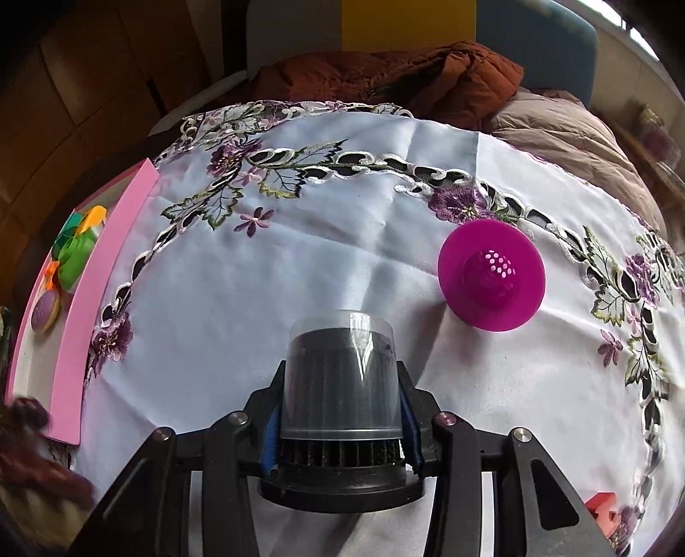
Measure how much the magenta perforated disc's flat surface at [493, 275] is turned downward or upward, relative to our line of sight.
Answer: 16 deg downward.
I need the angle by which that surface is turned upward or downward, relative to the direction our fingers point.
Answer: 14 deg downward.
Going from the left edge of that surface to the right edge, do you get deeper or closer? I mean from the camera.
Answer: Closer.
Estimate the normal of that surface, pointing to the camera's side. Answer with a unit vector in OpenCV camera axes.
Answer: (-0.69, 0.29, -0.67)
